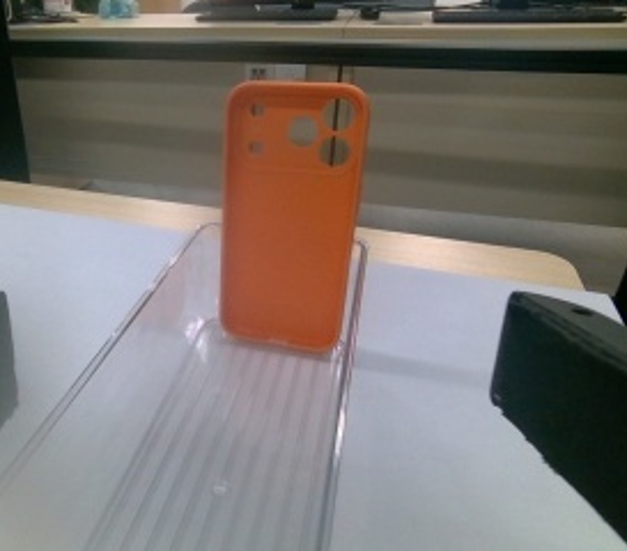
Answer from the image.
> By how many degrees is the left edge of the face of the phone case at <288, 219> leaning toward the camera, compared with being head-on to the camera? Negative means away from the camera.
-7
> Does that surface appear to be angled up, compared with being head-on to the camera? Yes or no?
no
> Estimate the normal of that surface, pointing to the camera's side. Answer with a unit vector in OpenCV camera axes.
(-0.08, 0.33, -0.94)
